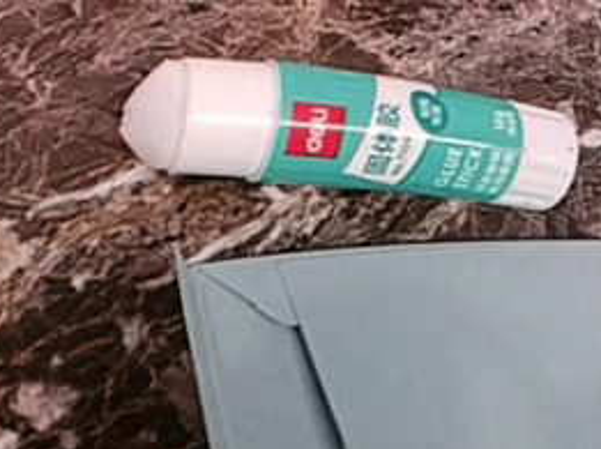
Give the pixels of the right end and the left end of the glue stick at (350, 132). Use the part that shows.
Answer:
(574, 172) and (122, 112)
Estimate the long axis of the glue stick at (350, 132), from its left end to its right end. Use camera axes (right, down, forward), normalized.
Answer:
x=0.95, y=0.08, z=0.32
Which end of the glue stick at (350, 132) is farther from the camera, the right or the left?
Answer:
right
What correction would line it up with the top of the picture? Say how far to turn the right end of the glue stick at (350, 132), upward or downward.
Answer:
turn it up by 8°
